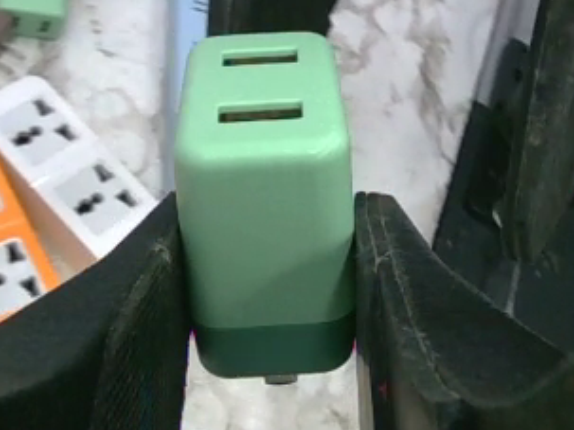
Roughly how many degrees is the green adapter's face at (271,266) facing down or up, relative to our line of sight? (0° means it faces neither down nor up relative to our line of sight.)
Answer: down by 35 deg
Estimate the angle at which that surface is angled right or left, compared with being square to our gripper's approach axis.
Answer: right by 2 deg
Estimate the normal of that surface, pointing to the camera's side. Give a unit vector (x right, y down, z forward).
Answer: x=0.01, y=0.52, z=-0.85
